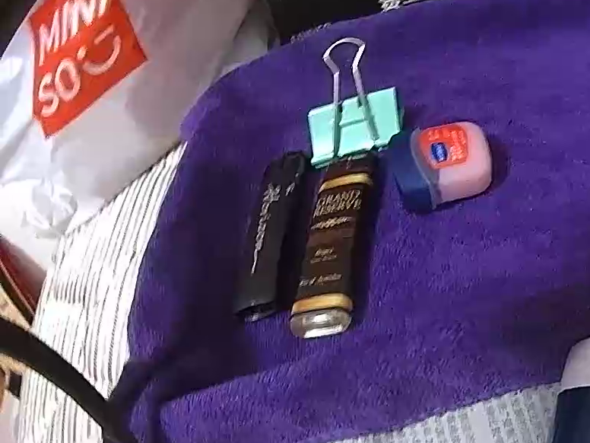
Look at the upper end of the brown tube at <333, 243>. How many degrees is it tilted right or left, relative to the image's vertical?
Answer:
9 deg right.
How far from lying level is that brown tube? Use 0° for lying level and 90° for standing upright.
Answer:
0 deg.
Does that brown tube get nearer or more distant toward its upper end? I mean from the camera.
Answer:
More distant.
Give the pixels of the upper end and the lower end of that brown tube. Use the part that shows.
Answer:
<352, 148> and <322, 340>
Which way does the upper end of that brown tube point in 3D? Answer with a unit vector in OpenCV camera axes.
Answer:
x=0.16, y=-0.74, z=0.65
